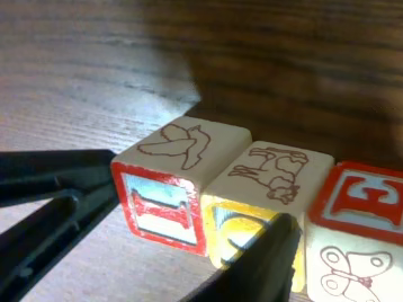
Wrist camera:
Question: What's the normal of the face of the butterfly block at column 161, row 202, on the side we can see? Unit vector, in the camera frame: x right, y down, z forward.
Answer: x=-0.57, y=0.49, z=-0.66

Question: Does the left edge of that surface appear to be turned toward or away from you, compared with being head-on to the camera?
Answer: Away from me

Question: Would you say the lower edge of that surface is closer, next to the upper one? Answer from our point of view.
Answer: No

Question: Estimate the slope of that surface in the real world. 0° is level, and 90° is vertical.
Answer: 1°

